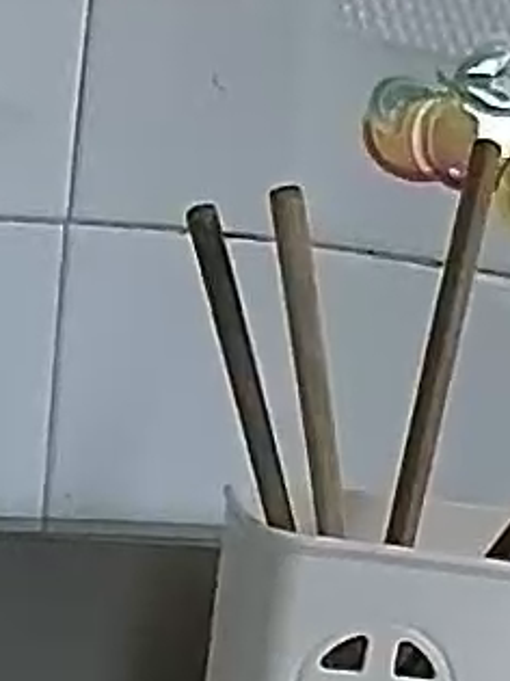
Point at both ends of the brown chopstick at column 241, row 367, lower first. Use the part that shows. column 282, row 533 and column 198, row 204
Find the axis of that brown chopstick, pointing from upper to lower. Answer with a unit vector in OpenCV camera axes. x=0.20, y=0.88, z=0.44
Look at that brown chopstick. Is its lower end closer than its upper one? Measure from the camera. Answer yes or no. No.
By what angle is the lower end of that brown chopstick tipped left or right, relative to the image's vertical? 14 degrees right.
